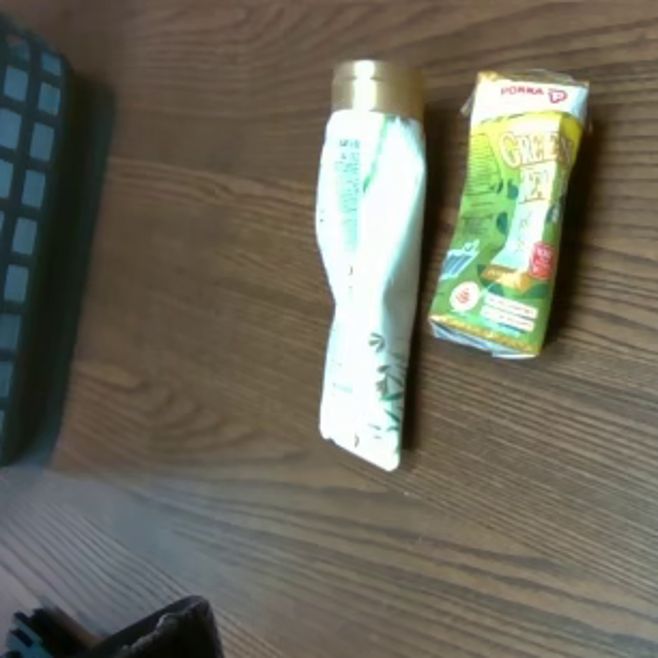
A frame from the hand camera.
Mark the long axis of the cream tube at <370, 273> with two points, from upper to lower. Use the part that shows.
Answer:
<376, 61> and <365, 469>
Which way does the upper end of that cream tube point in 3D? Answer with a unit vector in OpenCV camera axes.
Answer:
[0.03, -1.00, -0.08]
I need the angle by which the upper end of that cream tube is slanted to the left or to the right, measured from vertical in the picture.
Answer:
Right by 1°
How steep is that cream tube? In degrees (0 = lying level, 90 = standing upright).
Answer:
11°
